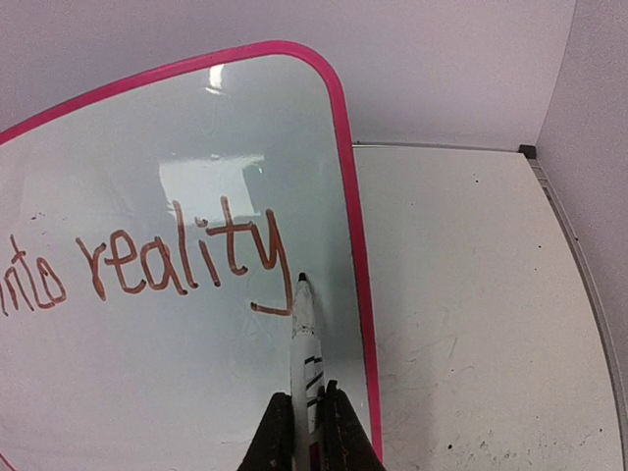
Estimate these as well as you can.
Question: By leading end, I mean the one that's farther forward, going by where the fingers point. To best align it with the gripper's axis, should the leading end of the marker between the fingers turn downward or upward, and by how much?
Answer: 0°

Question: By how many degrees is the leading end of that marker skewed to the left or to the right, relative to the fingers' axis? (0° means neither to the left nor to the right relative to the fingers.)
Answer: Left by 1°

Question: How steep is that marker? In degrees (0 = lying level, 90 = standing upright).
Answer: 22°

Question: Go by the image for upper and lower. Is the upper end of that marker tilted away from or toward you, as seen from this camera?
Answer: Away

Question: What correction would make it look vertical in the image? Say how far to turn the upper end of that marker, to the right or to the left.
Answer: Turn it right by 2°

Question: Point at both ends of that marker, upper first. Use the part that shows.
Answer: (303, 273) and (310, 470)

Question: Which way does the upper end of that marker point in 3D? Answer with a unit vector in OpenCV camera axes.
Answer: [-0.04, -0.45, 0.89]

